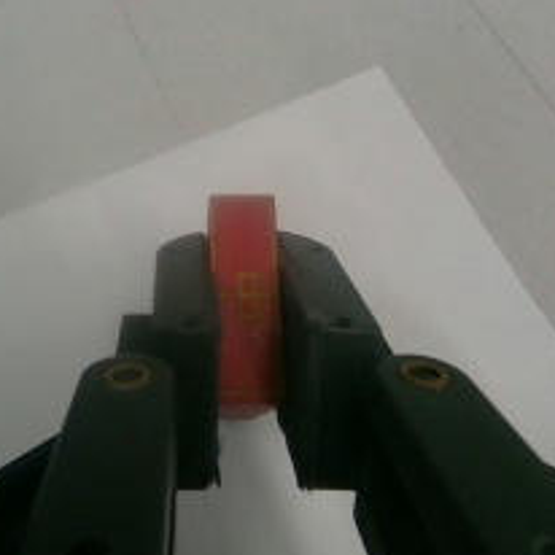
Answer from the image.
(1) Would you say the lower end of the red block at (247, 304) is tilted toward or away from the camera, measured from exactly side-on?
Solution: toward
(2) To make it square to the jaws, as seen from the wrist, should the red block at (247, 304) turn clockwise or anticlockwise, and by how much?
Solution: turn it 2 deg clockwise
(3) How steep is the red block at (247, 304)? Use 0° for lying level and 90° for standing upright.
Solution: 3 deg
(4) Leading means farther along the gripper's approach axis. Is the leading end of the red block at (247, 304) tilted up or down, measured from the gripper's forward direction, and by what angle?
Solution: 49 deg up
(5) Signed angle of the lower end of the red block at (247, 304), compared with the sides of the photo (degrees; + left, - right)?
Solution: -4
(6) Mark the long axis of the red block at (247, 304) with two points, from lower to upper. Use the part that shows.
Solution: (255, 418) and (240, 194)
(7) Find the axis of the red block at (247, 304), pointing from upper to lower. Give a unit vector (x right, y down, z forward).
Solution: x=0.08, y=0.94, z=-0.33
